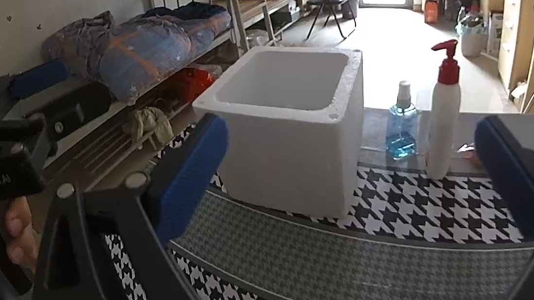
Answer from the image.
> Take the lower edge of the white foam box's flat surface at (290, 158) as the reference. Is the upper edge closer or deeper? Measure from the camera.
Closer.
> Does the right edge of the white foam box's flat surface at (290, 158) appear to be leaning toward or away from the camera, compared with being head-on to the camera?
Toward.
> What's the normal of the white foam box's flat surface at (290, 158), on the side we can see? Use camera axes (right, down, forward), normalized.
[-0.37, 0.67, -0.65]
